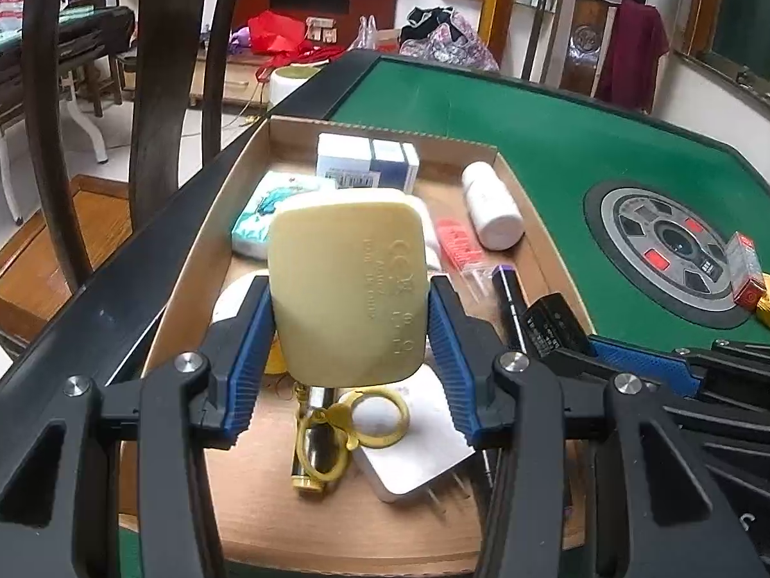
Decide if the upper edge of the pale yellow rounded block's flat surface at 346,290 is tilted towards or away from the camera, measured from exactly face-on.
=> Towards the camera.
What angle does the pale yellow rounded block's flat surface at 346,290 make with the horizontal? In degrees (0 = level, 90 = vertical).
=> 58°.
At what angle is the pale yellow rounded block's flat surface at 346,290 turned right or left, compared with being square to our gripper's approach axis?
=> 0°.
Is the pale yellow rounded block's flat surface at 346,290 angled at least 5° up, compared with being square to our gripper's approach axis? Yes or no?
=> Yes.
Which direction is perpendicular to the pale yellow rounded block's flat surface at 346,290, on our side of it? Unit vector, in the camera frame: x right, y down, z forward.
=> (0.10, 0.27, -0.96)
